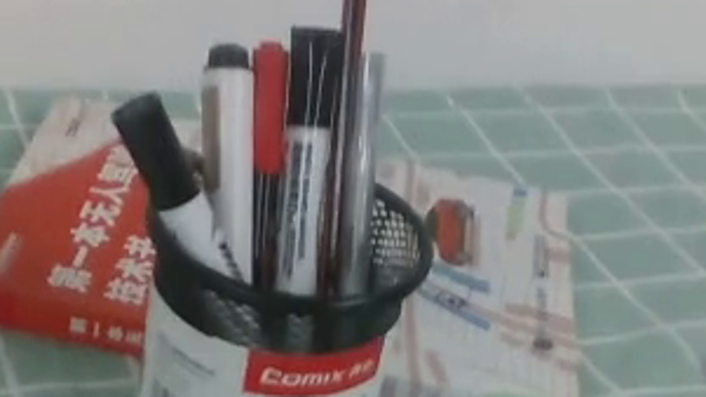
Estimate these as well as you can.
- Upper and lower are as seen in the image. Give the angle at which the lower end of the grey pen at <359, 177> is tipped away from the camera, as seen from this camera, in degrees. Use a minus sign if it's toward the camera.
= 5
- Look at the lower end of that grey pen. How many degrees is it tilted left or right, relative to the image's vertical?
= left by 4 degrees
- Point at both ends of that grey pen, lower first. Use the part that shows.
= <351, 297> and <367, 52>
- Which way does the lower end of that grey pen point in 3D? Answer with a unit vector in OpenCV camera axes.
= (-0.06, 0.99, 0.10)
